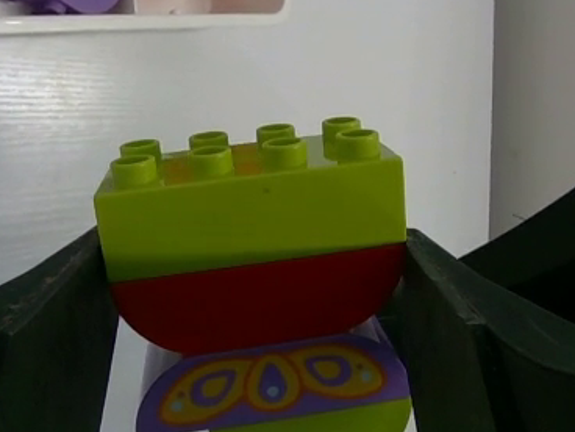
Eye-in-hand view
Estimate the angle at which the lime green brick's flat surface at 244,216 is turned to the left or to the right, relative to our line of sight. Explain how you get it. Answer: Normal (right, down, forward): [0.12, 0.41, -0.90]
Result: 3° right
